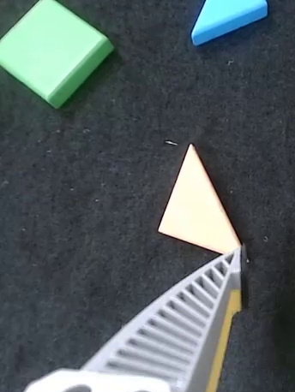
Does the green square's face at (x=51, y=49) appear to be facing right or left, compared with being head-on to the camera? Left
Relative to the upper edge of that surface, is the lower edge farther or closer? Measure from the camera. Closer
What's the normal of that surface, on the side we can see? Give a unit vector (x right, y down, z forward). x=-0.30, y=-0.20, z=-0.93
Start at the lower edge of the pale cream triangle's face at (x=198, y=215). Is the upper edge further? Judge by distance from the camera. Yep
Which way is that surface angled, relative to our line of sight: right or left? Left
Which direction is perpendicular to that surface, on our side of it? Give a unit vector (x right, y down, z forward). x=-0.30, y=-0.19, z=-0.93
